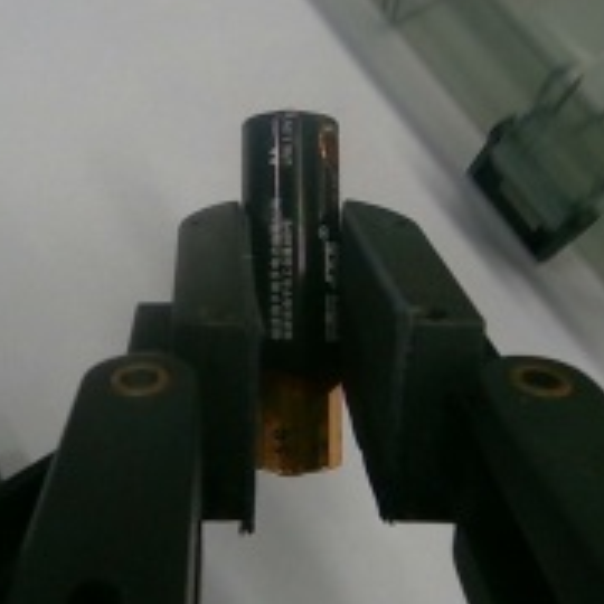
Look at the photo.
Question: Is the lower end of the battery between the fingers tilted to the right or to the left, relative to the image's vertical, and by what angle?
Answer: 2° right

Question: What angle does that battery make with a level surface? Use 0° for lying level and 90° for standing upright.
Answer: 14°

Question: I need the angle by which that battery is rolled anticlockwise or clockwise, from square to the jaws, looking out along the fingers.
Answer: 1° anticlockwise

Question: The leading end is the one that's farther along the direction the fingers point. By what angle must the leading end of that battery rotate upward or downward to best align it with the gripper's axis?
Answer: turn it 66° down

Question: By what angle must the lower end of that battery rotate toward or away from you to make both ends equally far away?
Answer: turn it 1° away from me

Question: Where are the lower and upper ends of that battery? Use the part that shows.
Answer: (x=304, y=474) and (x=294, y=111)

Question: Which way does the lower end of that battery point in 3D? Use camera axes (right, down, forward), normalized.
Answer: x=0.02, y=1.00, z=-0.01

